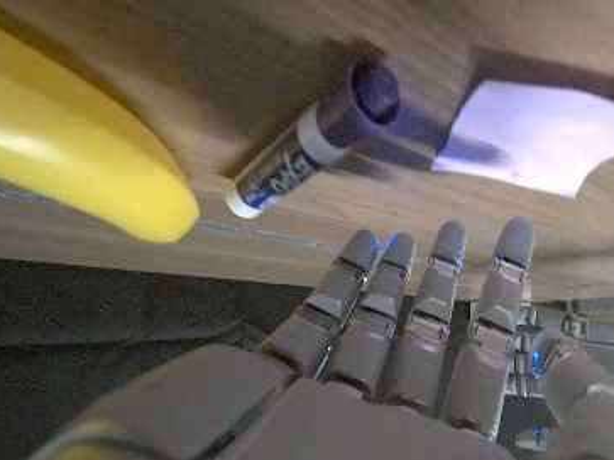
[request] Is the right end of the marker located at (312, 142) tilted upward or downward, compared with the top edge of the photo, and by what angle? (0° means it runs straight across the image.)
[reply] Upward by 38°.
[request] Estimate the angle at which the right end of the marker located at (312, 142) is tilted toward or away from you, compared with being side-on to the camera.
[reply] Toward me by 56°.
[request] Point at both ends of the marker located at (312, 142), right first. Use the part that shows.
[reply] (396, 78) and (229, 206)
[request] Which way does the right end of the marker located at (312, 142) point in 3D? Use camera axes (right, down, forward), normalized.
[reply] [0.48, -0.22, -0.85]
